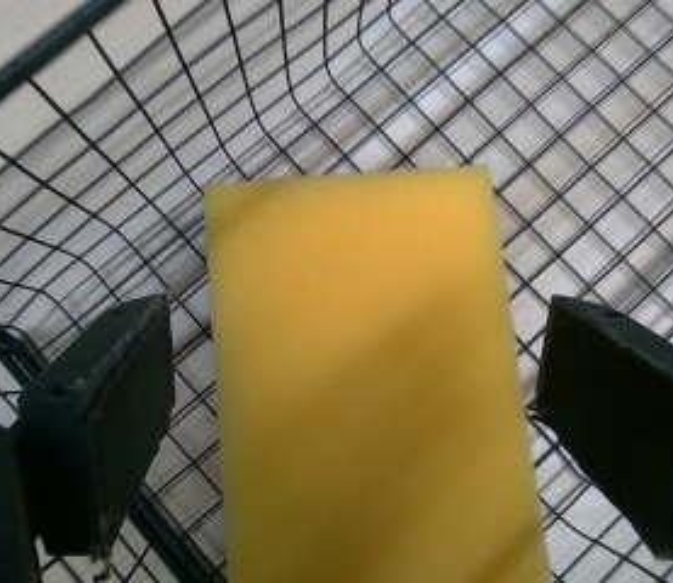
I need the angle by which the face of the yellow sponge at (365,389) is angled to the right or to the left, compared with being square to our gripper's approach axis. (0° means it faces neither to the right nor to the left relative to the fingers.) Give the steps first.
Normal (right, down, forward): [0.06, -0.17, -0.98]
Fingers: [-0.05, -0.30, 0.95]
Result: 1 degree right.
